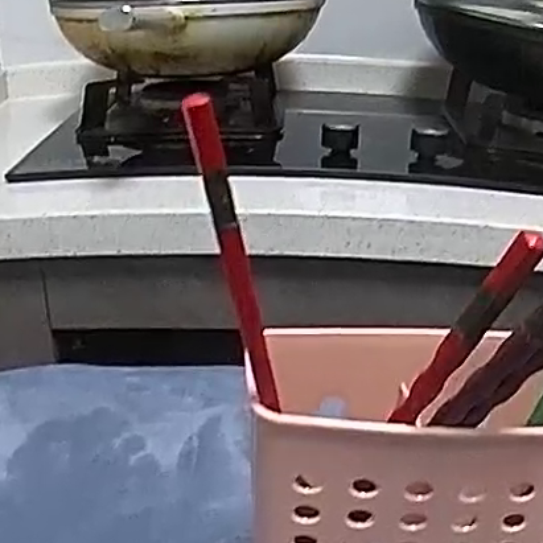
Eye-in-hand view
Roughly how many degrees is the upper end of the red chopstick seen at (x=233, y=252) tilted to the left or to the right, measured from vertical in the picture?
to the left by 14°

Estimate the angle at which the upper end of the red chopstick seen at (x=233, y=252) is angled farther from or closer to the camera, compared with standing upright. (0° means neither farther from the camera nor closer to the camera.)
closer to the camera by 7°

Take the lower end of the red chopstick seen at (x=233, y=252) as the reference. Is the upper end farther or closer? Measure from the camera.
closer

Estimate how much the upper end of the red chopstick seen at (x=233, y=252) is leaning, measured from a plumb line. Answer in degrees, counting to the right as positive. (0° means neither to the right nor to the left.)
-11

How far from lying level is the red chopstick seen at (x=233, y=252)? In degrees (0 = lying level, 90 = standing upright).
77°

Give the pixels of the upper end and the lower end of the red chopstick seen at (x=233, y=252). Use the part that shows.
(x=193, y=93) and (x=271, y=412)

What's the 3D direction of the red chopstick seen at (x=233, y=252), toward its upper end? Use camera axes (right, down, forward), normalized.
x=-0.17, y=-0.84, z=-0.52

